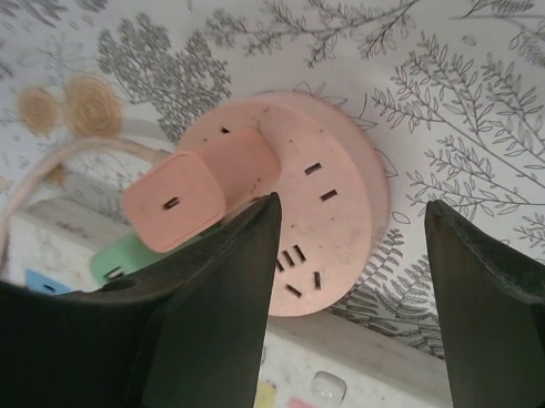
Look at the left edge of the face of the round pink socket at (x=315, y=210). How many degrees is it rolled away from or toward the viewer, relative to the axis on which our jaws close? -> 16° away
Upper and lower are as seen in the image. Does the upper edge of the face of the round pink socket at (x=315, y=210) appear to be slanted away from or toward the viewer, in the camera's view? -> Toward
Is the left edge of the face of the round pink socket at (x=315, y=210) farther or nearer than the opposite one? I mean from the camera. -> Farther
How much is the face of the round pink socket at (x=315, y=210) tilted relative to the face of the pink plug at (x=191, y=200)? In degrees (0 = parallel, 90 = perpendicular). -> 2°
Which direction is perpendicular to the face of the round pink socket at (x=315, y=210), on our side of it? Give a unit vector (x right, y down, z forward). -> [-0.45, 0.33, -0.83]
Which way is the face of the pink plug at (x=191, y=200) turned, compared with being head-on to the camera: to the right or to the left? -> Left
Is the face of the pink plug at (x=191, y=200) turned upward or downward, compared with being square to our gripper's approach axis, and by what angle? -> 38° up
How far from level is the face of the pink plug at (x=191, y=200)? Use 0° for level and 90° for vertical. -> 2°
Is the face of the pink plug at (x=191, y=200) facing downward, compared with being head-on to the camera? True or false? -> True
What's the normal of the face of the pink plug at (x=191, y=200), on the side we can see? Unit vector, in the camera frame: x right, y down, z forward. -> [-0.44, 0.30, -0.84]
